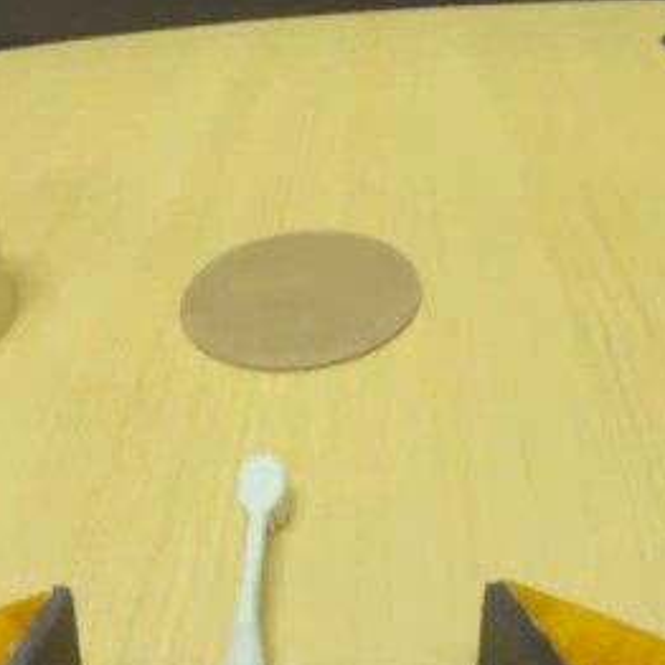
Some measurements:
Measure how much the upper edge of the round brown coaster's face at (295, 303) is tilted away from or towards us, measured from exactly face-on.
54 deg away
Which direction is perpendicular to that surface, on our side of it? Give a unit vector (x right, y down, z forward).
x=-0.07, y=-0.78, z=-0.63
